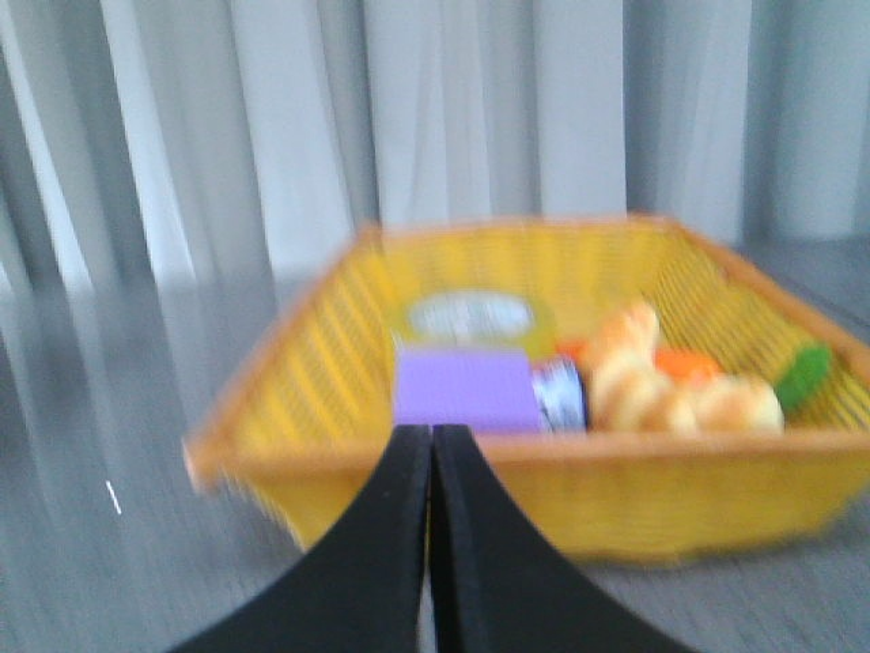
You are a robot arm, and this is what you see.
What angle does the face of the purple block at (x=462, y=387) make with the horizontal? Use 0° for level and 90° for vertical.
5 degrees.
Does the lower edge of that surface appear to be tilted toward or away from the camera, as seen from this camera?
Toward.
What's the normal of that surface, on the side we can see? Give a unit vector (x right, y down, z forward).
(-0.01, -0.90, -0.43)
